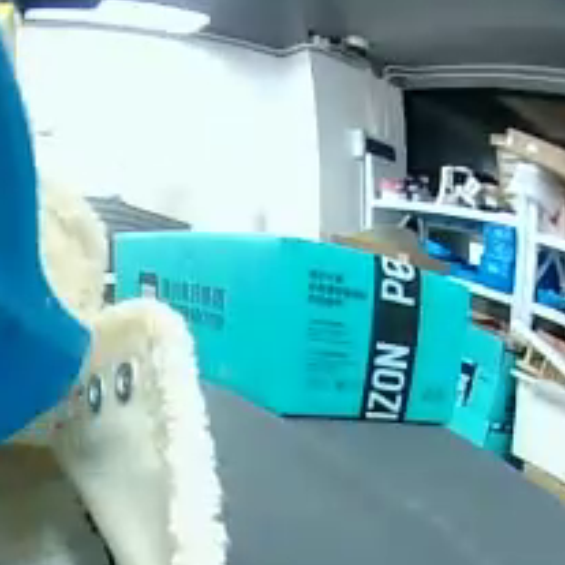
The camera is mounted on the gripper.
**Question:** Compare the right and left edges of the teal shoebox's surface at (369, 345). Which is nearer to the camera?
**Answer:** the left edge

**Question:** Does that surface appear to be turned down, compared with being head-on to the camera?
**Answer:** yes

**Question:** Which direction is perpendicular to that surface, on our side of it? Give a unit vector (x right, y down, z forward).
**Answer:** (0.58, 0.08, -0.81)

